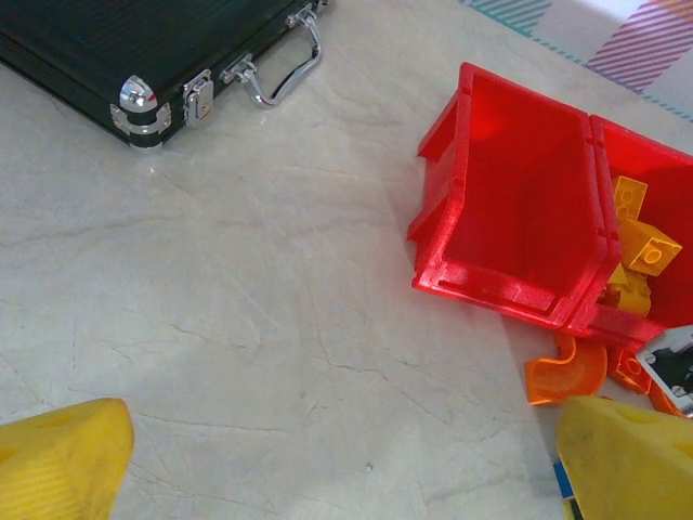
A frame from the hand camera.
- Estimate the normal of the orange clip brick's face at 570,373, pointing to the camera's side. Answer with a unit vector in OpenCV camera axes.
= x=0.10, y=-0.50, z=-0.86
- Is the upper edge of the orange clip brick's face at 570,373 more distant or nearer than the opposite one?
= more distant
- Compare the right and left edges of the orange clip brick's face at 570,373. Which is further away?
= right
